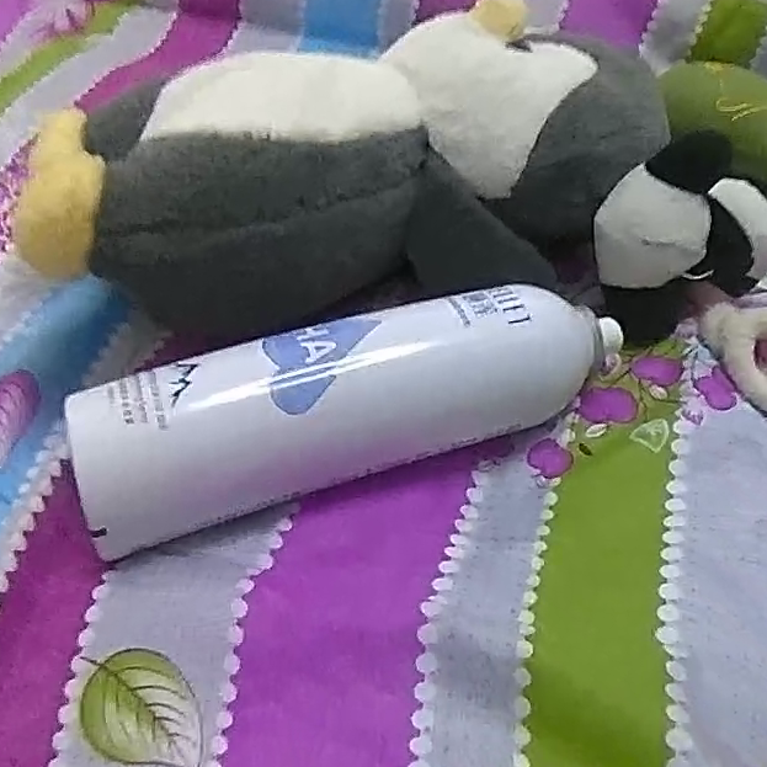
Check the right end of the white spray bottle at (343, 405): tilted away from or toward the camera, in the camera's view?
away
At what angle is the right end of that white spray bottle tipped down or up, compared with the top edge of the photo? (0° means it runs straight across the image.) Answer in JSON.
{"direction": "up", "degrees": 16}
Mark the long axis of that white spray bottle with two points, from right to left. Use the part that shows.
(620, 334) and (78, 493)
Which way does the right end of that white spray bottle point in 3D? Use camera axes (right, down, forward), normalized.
[0.93, -0.22, 0.29]
